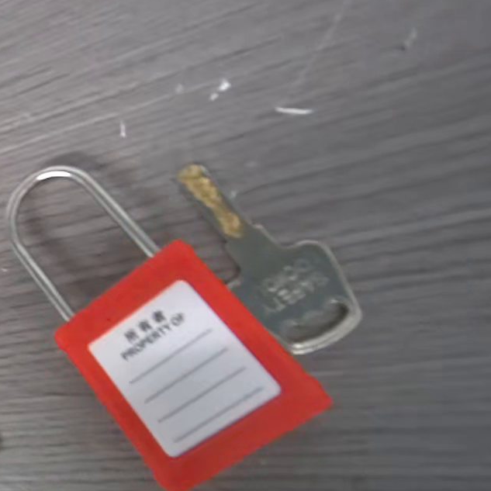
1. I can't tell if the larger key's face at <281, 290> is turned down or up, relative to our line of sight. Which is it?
up
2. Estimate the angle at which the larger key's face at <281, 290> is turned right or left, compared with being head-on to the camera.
9 degrees right
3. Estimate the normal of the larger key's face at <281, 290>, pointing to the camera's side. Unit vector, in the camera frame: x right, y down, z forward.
x=0.11, y=-0.26, z=-0.96
